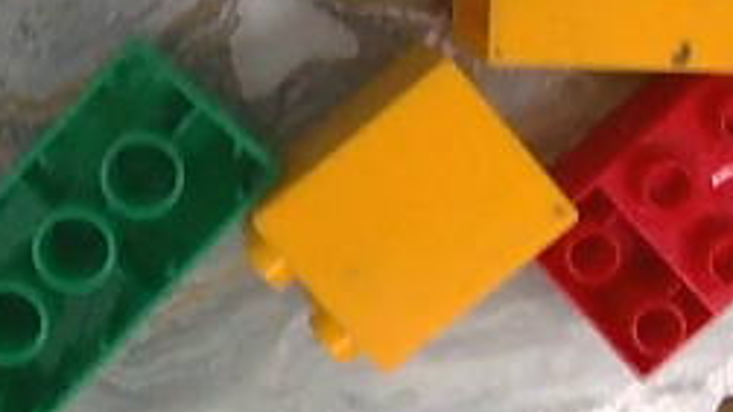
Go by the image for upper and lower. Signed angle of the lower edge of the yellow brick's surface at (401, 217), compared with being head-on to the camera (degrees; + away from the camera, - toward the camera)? 14
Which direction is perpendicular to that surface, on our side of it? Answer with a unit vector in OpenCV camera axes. x=0.09, y=0.23, z=-0.97
